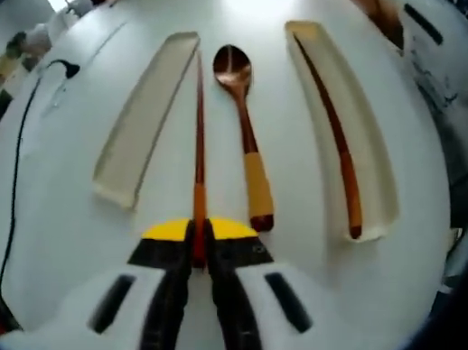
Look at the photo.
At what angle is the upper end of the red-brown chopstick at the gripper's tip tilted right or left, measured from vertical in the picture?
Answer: 0 degrees.
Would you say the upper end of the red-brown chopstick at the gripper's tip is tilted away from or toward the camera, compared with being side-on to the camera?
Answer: Away.
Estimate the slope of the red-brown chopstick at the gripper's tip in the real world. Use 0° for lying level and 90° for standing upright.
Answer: 3 degrees.
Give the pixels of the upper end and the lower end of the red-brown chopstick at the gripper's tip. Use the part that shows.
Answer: x=200, y=54 and x=199, y=268
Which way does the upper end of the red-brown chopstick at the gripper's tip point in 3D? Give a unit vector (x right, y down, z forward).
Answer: (-0.08, -0.92, 0.39)
